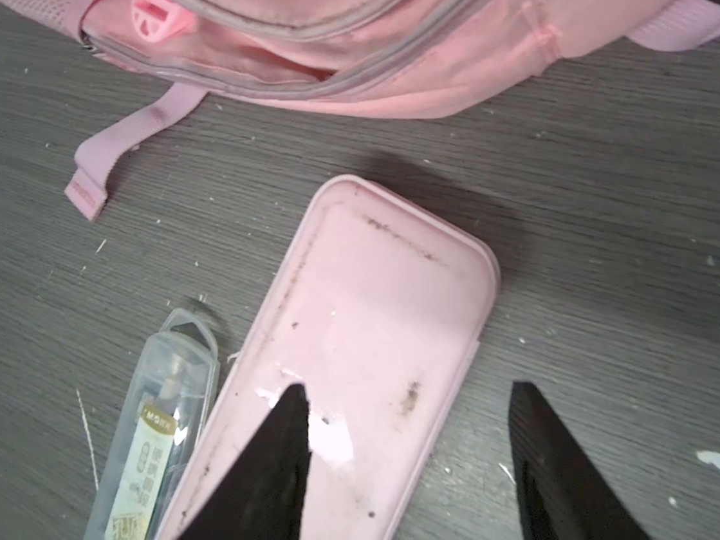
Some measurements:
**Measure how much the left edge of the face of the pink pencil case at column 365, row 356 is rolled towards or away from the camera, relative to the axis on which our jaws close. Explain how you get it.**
Normal (right, down, forward): (-0.38, 0.07, -0.92)
Line between the fingertips: (0.99, 0.01, -0.11)
Result: 16° away

